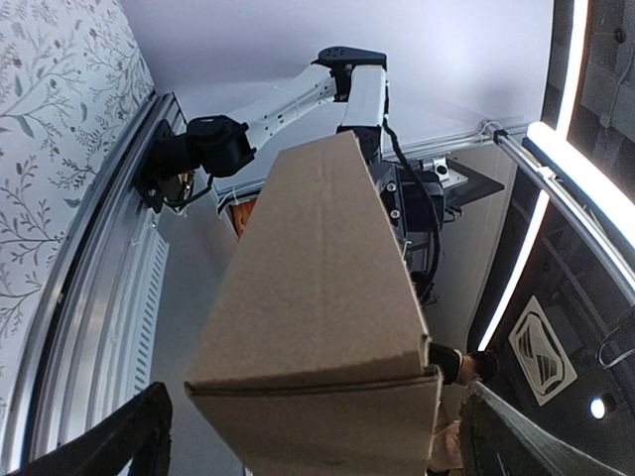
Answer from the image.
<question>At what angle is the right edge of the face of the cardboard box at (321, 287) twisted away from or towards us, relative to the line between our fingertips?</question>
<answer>towards us by 14°</answer>
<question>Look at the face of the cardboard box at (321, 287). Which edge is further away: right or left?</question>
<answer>the left edge</answer>
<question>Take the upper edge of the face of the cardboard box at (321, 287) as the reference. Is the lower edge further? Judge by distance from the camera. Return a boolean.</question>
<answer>false</answer>
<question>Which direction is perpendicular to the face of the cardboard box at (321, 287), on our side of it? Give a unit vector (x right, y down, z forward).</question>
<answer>[-0.24, -0.85, -0.47]</answer>
